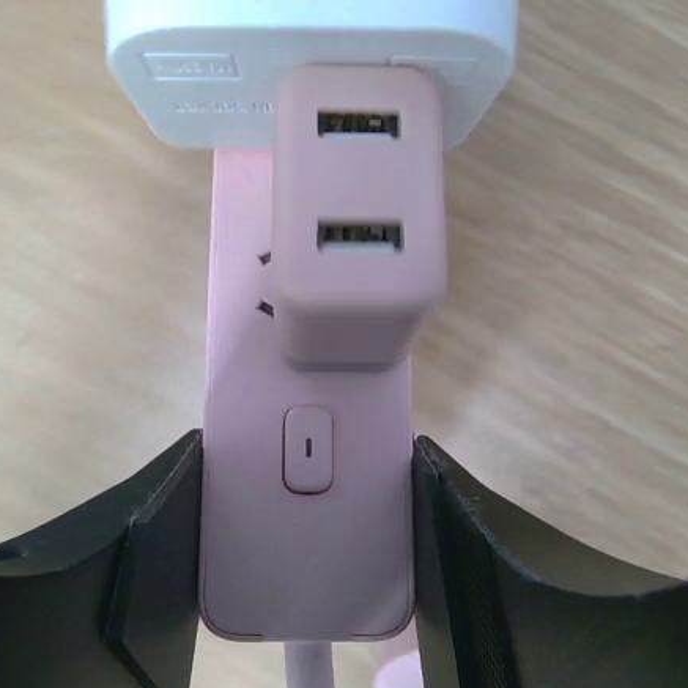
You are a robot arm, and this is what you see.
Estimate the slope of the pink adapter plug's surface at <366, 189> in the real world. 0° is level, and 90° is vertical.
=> 17°
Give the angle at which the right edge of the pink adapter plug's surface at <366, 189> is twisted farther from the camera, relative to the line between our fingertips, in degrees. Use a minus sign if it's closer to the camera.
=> -2
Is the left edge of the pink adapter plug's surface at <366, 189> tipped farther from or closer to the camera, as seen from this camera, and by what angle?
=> 3° closer to the camera
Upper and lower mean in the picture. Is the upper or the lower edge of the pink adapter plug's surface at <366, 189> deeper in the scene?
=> The upper edge
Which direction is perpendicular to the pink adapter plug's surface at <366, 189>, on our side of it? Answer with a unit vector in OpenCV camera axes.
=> [0.01, -0.15, -0.99]
